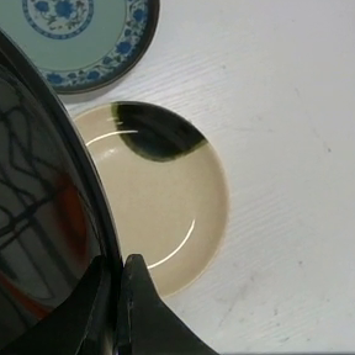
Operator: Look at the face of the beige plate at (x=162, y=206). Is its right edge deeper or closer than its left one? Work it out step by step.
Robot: Normal (right, down, forward): (0.25, -0.10, -0.96)
Result: deeper
